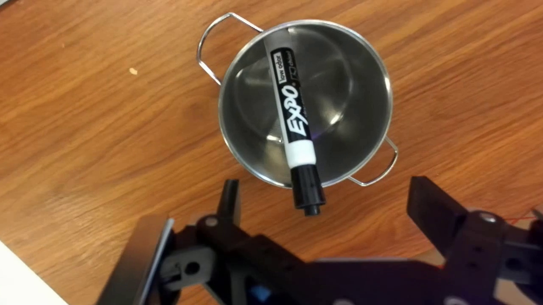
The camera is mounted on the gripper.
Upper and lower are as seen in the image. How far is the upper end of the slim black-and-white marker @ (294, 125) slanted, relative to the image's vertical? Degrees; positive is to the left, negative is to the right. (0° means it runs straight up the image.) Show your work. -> Ends: upper (276, 30); lower (312, 215)
Result: 11
